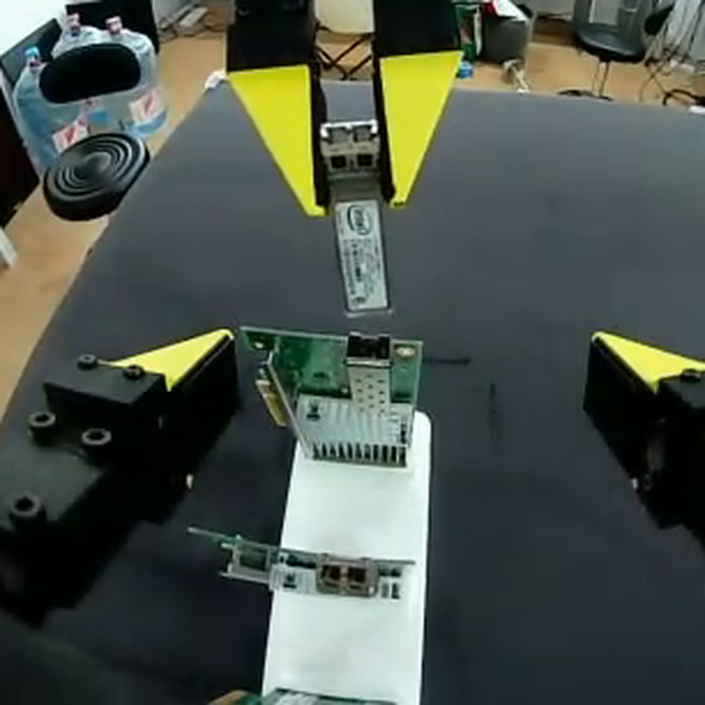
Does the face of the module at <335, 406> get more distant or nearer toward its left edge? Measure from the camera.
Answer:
more distant
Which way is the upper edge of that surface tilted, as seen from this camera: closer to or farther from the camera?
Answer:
closer to the camera
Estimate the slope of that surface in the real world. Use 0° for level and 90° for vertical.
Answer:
86 degrees
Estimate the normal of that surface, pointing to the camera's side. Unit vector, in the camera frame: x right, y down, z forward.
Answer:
x=-0.16, y=0.83, z=-0.53
